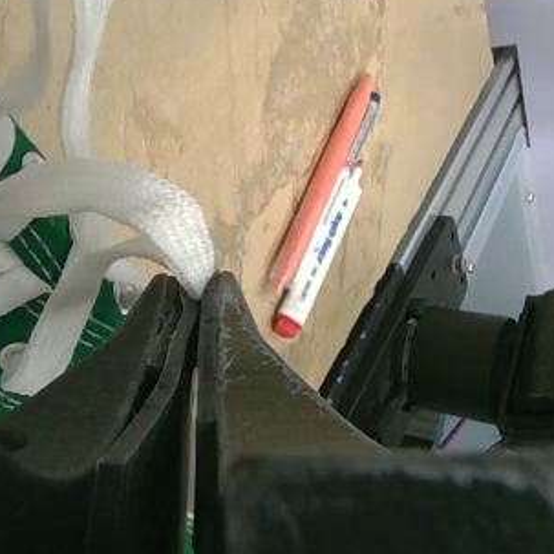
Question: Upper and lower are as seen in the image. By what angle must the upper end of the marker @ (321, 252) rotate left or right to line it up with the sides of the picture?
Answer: turn it left by 25 deg

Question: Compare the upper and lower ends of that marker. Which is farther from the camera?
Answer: upper

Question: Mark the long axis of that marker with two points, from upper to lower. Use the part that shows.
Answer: (360, 167) and (282, 337)

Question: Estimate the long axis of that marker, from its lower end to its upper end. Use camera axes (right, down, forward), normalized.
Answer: (0.40, -0.80, 0.45)

